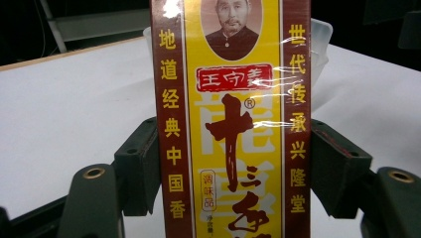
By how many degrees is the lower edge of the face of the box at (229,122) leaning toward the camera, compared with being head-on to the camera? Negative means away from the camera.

-7

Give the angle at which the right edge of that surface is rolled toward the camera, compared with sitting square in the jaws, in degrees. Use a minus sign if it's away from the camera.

-1

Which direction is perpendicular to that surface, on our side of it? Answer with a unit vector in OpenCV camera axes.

x=0.01, y=0.11, z=-0.99

